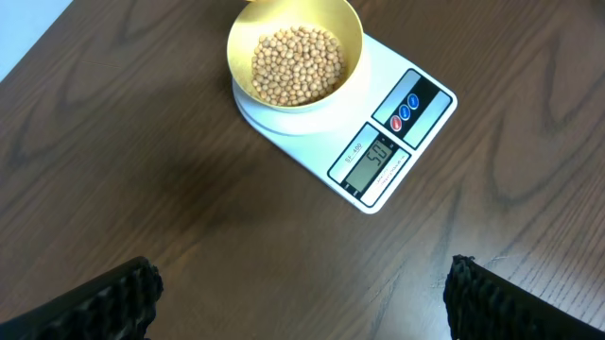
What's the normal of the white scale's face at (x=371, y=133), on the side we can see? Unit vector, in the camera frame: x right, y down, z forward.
[-0.05, -0.15, -0.99]
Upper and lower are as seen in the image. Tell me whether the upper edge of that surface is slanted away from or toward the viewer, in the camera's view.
Away from the viewer.
